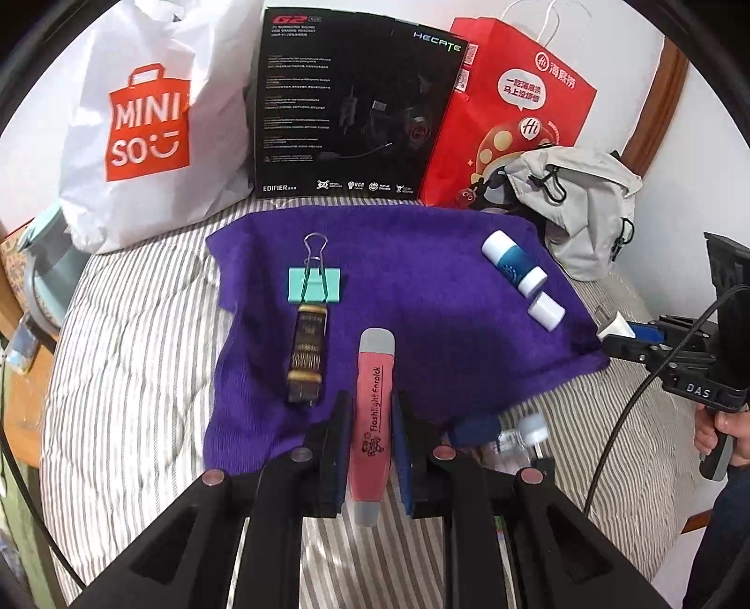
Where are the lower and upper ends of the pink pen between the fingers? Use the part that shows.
[363, 526] and [379, 328]
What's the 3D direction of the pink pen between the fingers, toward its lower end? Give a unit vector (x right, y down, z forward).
(-0.07, 0.86, -0.50)
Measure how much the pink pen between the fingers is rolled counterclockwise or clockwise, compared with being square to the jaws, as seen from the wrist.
Clockwise by 6°.
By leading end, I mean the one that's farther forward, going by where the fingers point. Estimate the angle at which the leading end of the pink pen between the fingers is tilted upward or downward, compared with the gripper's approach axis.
Upward by 49°.
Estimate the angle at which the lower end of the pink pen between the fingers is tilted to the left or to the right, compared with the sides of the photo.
To the left by 5°.
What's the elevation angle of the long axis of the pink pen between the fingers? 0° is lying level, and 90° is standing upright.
8°.
